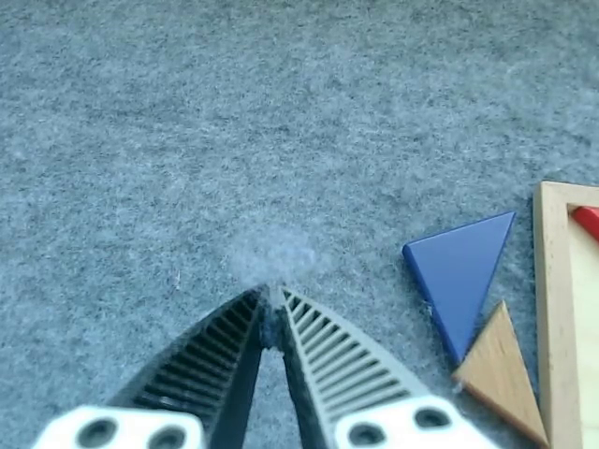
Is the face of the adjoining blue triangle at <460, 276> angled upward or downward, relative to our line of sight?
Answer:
up
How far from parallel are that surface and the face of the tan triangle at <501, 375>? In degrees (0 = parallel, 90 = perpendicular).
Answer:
3 degrees
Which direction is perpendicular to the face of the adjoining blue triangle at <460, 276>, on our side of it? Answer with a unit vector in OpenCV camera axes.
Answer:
[-0.01, -0.40, -0.91]
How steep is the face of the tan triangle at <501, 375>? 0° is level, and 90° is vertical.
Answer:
1 degree
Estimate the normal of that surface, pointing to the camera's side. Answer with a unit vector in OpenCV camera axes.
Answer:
[-0.05, -0.42, -0.91]
